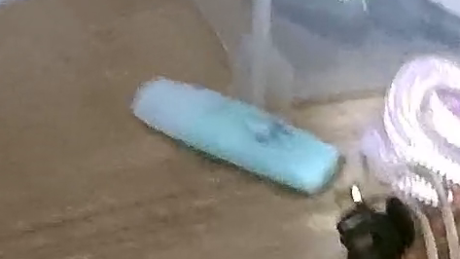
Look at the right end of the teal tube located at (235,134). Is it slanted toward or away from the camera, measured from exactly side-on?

Toward the camera.

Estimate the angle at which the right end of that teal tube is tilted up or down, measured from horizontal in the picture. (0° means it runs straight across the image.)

Down by 25 degrees.

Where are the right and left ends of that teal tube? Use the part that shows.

(334,181) and (136,91)

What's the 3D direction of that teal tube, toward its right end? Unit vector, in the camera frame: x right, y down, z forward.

x=0.84, y=0.38, z=-0.38

